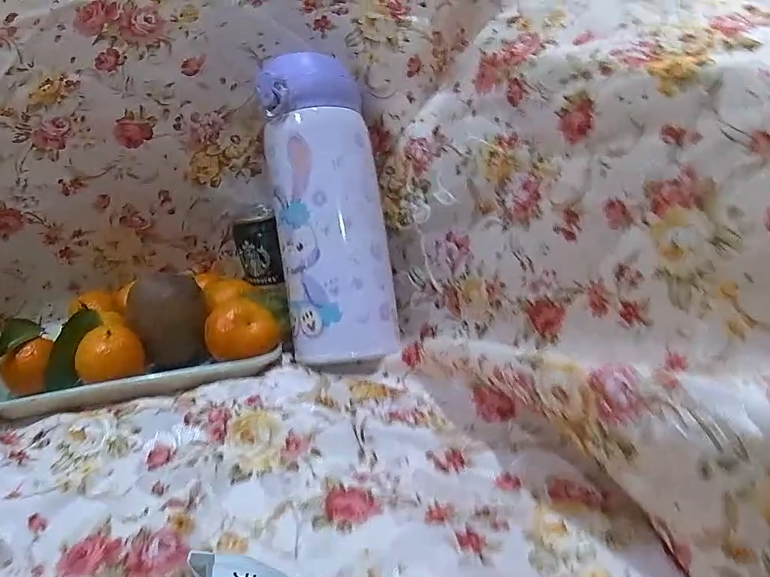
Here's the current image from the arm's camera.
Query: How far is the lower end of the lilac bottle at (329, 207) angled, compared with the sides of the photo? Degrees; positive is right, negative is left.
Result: 8
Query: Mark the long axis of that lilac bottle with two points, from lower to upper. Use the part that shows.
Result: (347, 367) and (305, 51)
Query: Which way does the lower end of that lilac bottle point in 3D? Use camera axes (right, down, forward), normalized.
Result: (0.08, 1.00, -0.04)
